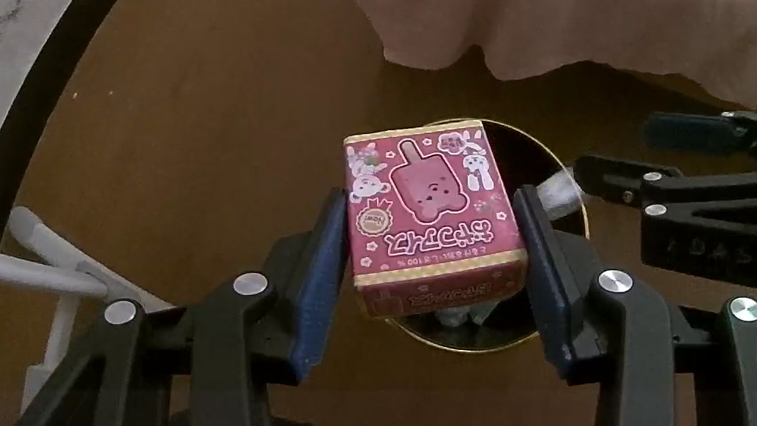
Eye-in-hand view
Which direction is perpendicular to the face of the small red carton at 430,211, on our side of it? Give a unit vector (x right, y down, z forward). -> (-0.13, -0.59, -0.80)
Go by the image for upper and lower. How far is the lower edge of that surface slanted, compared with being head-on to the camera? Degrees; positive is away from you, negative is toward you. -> -36
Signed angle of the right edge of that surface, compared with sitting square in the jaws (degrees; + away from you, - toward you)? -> -4
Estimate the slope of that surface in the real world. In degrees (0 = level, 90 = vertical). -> 26°
